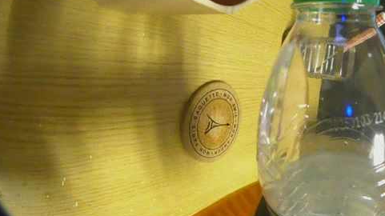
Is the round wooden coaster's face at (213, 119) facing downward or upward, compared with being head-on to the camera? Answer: Down.
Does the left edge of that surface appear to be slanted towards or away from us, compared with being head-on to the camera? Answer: Towards.
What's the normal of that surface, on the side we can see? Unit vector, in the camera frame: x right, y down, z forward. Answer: x=0.71, y=0.10, z=-0.70
